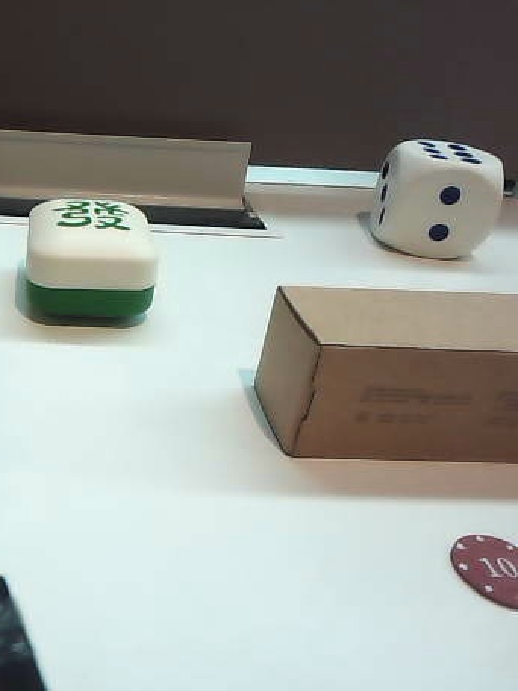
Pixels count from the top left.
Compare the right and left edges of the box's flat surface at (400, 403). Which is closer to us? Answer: Left.
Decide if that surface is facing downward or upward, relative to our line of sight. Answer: Down.
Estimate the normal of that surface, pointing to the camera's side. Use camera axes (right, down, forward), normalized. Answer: (0.28, 0.48, -0.83)
